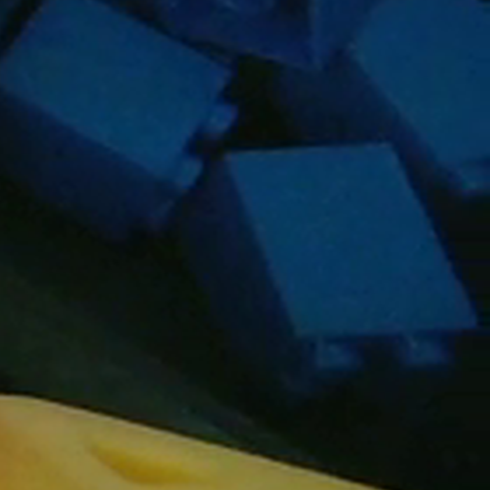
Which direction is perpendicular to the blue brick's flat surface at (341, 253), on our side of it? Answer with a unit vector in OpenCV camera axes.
x=0.29, y=-0.41, z=-0.86
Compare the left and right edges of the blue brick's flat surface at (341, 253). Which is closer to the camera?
left
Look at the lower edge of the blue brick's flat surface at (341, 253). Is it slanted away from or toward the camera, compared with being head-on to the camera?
toward
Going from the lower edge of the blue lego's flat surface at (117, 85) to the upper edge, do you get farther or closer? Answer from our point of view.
farther
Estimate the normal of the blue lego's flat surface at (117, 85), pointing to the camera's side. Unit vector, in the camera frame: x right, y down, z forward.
x=0.34, y=-0.37, z=-0.86
